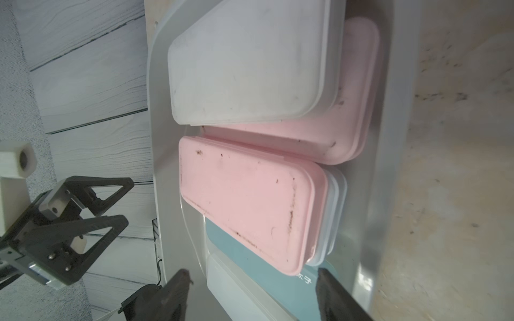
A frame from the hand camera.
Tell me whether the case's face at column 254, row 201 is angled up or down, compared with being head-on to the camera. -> down
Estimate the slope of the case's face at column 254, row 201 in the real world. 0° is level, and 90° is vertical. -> 3 degrees
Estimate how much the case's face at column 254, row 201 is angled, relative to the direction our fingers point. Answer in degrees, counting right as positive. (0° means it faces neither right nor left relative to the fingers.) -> -44
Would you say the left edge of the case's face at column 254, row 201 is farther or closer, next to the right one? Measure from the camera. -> farther
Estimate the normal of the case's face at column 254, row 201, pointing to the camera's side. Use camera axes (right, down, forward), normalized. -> (-0.67, 0.09, -0.74)
